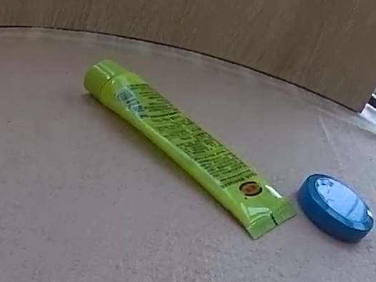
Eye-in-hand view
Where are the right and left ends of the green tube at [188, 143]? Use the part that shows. [279, 228] and [89, 68]
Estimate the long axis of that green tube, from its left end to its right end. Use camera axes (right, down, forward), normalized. x=0.69, y=0.64, z=-0.34
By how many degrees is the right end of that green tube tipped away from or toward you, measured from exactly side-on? 21° toward me.
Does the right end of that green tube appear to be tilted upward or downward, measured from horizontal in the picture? Downward.
